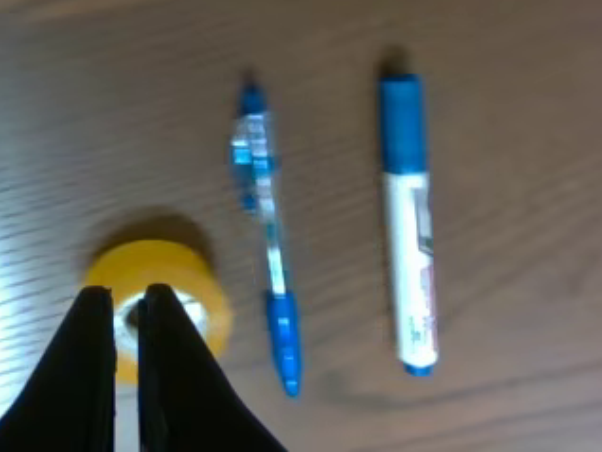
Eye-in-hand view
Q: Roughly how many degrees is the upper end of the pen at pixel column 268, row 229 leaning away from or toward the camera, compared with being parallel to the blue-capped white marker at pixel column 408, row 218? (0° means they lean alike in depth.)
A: 0 degrees
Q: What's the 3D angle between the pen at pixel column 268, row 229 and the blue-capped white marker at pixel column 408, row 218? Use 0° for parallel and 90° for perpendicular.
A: 1 degree
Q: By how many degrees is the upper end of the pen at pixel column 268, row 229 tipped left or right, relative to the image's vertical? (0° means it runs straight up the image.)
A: 10 degrees left
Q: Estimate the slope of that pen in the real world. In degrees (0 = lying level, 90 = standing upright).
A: 1 degree
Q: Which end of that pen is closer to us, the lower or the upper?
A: upper
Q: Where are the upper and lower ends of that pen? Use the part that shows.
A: column 241, row 79 and column 297, row 396
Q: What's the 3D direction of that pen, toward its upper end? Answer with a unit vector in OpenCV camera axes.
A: (-0.11, -0.86, -0.51)
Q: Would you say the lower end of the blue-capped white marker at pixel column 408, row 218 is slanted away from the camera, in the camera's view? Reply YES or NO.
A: YES
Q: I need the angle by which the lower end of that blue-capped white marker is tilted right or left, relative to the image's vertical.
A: 5 degrees right
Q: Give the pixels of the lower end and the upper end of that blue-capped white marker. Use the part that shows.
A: column 420, row 376 and column 396, row 73
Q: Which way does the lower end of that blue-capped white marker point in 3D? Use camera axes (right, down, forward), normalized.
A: (0.10, 0.86, 0.50)
